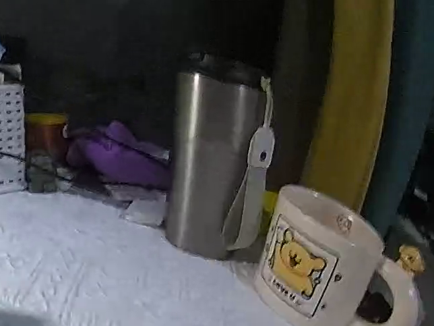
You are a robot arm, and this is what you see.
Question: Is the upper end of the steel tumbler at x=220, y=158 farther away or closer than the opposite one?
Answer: closer

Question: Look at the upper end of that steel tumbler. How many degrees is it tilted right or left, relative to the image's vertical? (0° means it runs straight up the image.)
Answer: right by 6°

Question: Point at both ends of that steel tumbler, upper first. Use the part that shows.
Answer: x=225, y=58 and x=205, y=258

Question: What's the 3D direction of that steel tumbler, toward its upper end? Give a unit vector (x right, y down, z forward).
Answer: [0.16, -0.96, -0.24]

